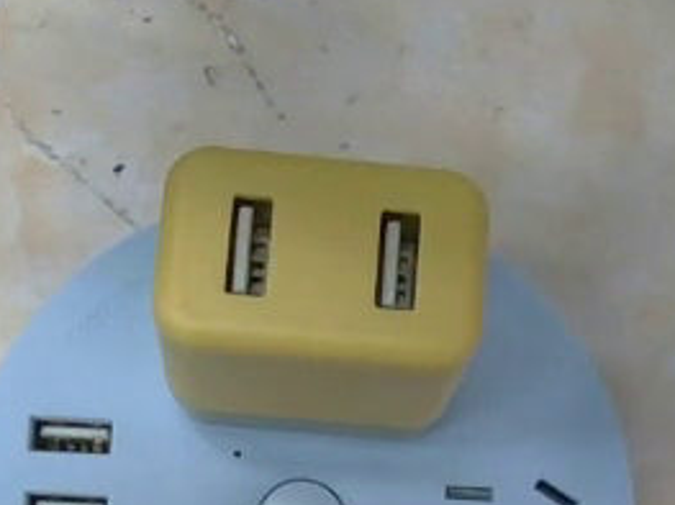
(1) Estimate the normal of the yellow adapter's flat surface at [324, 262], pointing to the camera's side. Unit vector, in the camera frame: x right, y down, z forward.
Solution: (0.06, -0.34, -0.94)
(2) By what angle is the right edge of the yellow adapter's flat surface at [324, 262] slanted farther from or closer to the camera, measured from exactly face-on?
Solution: Farther by 3 degrees
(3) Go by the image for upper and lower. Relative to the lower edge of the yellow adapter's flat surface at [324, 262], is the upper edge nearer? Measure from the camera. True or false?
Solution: False
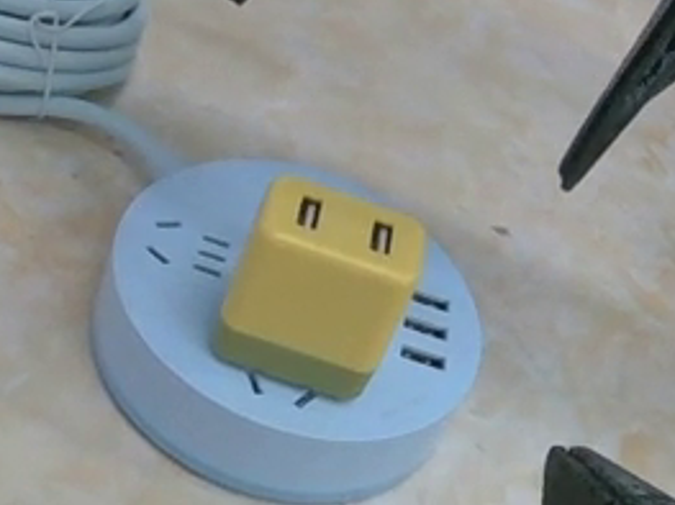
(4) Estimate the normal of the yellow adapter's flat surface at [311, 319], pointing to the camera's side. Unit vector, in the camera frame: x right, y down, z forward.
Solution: (-0.13, 0.61, -0.78)
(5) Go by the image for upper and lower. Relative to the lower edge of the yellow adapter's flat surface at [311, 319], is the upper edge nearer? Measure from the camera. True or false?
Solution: True
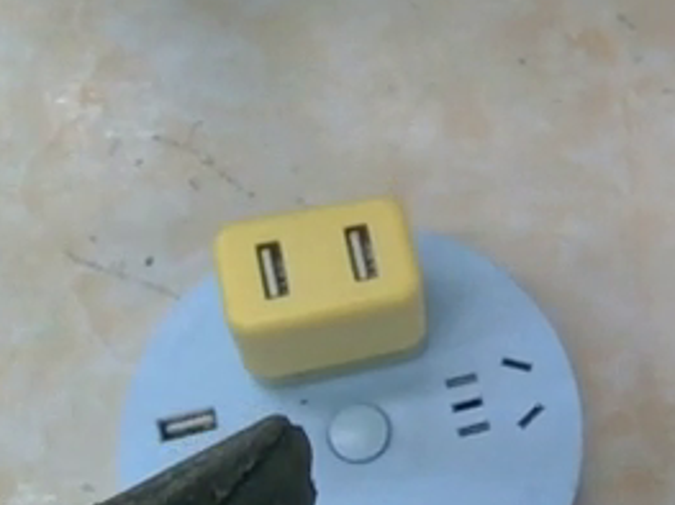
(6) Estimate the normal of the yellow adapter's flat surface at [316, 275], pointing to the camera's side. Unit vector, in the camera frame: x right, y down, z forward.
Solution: (-0.07, -0.35, -0.93)
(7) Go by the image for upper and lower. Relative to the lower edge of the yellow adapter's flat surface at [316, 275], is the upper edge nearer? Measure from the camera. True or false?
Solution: False
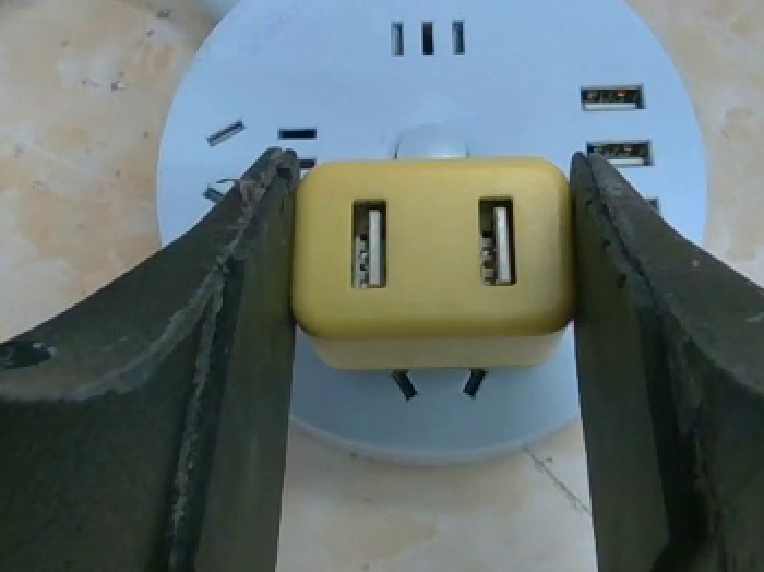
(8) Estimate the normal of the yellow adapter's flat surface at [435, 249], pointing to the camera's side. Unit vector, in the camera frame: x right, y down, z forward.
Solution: (-0.05, -0.18, -0.98)
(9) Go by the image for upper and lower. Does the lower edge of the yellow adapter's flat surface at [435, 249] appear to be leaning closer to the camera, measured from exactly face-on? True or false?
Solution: True
